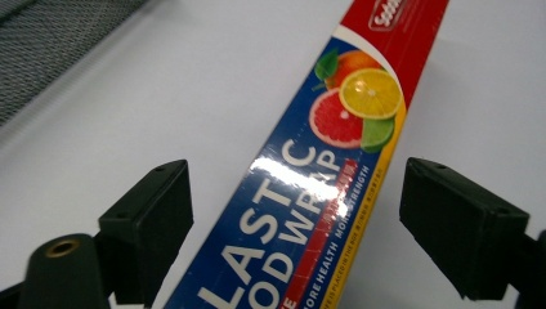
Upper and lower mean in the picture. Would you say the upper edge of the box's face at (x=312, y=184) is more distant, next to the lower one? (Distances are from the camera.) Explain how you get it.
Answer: Normal (right, down, forward): x=-0.05, y=-0.45, z=-0.89
Result: yes
